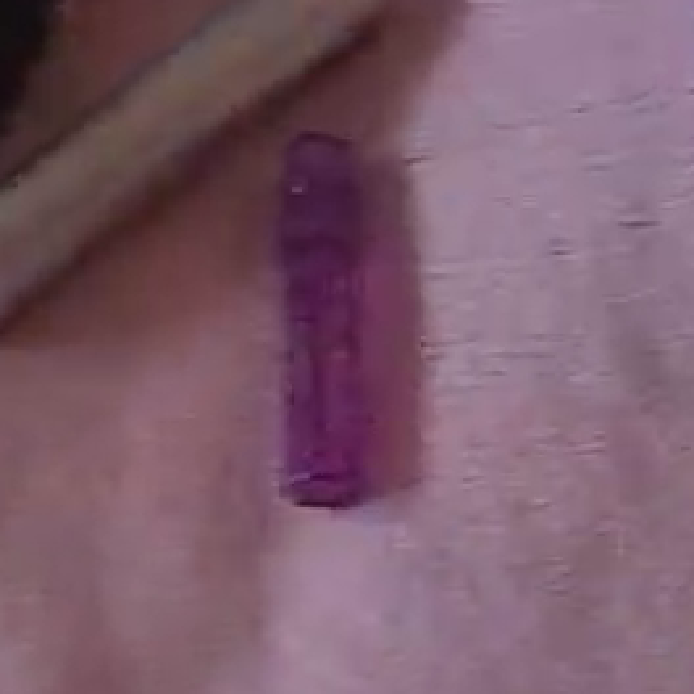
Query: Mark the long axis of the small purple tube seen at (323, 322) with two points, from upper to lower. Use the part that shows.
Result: (322, 135) and (326, 508)
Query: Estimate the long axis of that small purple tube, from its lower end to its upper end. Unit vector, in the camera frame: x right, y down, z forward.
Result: [-0.01, -0.87, 0.50]
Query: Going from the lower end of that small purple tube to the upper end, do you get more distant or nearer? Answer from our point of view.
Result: more distant
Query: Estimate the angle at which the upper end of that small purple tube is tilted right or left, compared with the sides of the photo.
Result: left by 1°
